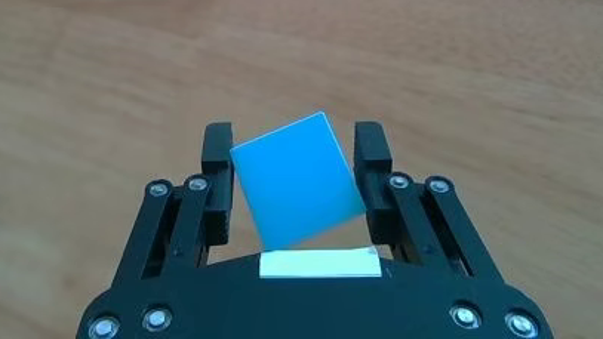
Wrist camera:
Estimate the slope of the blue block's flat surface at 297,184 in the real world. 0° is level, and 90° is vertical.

5°

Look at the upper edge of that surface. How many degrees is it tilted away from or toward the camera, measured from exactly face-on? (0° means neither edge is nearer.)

Away by 9°

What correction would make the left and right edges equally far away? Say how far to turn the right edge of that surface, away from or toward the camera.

Turn it away from the camera by 4°

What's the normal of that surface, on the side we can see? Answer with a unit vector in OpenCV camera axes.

(-0.06, -0.17, -0.98)

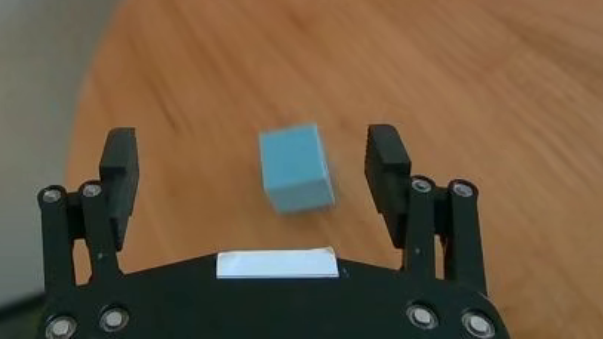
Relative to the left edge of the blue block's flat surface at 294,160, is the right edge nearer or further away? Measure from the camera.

Nearer

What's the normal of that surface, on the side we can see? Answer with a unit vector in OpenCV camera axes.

(-0.19, -0.40, -0.90)

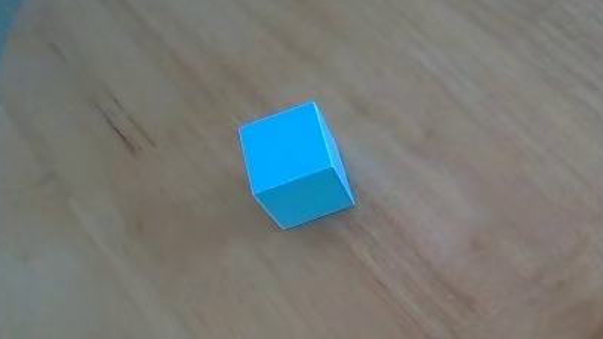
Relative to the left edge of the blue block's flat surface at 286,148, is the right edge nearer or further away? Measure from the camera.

Nearer

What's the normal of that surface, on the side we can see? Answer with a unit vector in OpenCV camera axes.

(-0.32, -0.48, -0.82)

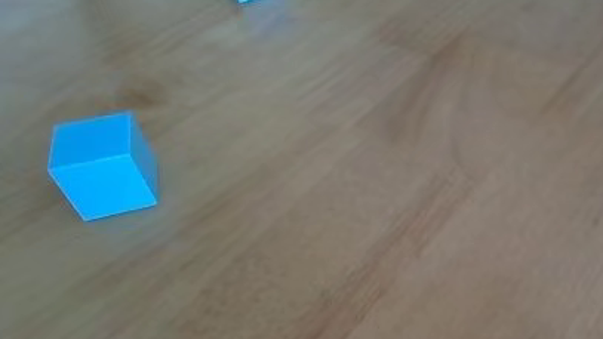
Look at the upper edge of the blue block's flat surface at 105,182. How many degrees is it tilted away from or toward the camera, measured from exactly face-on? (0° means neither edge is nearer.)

Toward by 41°

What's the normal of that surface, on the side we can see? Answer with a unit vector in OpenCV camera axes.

(0.20, 0.64, -0.74)

